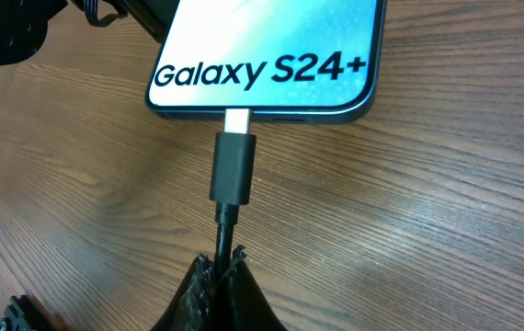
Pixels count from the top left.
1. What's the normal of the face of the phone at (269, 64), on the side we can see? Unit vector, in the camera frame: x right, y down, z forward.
[-0.32, -0.31, -0.89]
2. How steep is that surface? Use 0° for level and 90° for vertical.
5°
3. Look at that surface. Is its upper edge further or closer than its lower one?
further
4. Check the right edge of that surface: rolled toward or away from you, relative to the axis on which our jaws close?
toward
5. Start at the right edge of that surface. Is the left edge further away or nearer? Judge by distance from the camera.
further away
